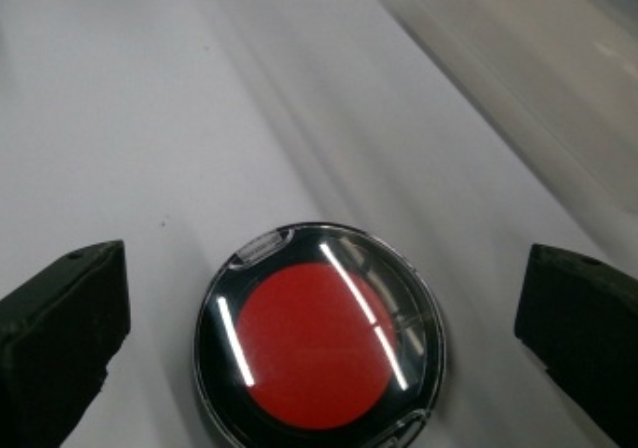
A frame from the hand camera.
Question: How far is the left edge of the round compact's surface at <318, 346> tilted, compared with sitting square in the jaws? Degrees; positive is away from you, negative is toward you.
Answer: 4

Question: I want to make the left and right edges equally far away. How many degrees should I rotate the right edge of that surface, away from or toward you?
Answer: turn it toward me by 1°

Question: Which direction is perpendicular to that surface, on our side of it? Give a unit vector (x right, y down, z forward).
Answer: [0.02, -0.39, -0.92]

